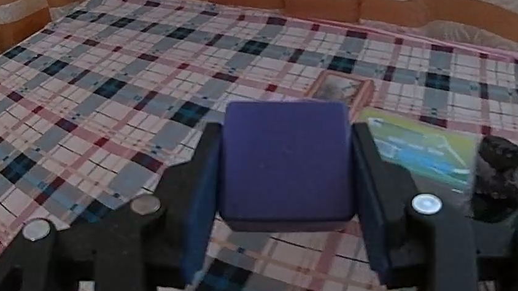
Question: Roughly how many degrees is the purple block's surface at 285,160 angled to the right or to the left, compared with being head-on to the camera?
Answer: to the left by 2°

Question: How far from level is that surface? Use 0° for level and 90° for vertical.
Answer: 22°

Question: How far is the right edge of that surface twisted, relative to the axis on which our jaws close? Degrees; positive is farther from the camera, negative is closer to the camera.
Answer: -2

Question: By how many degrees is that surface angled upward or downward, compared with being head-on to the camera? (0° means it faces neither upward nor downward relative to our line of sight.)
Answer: upward by 21°

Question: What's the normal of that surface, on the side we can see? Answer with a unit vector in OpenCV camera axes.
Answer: [-0.09, -0.40, -0.91]

